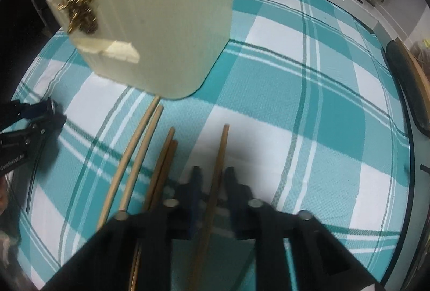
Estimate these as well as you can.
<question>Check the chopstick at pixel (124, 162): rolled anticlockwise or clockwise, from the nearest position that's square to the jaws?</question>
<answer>clockwise</answer>
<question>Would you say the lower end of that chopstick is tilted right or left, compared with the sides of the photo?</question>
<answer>left</answer>
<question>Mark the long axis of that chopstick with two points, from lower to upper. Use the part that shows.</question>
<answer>(99, 230) and (158, 96)</answer>
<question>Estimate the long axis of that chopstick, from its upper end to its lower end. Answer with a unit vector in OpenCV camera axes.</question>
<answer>x=-0.37, y=0.90, z=-0.23</answer>
